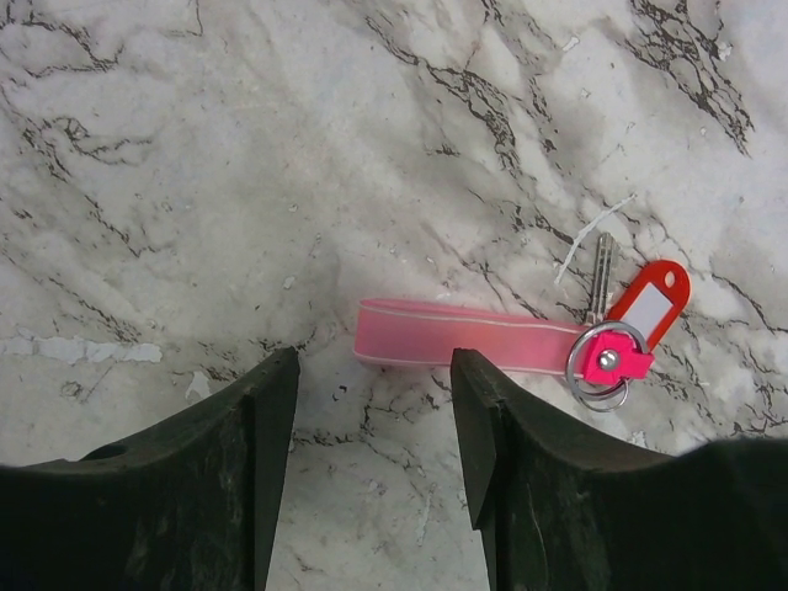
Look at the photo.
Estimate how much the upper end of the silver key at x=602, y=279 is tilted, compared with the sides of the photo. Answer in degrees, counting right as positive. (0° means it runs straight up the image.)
8
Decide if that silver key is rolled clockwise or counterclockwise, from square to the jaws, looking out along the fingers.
Clockwise
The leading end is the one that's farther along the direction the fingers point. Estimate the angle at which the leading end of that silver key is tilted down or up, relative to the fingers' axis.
Up by 45°
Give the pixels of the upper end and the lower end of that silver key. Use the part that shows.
x=608, y=233 and x=595, y=325
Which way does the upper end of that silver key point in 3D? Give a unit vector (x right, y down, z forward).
x=0.10, y=-0.99, z=-0.09
